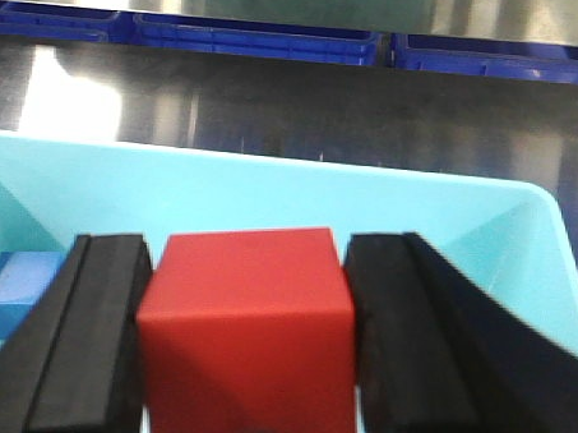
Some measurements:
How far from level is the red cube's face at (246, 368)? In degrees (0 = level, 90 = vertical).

67 degrees.

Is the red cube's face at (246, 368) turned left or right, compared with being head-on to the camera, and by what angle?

0 degrees.

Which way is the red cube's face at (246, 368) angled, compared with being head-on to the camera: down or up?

Down.

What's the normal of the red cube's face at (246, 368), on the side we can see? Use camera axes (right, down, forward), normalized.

(0.06, 0.44, -0.90)

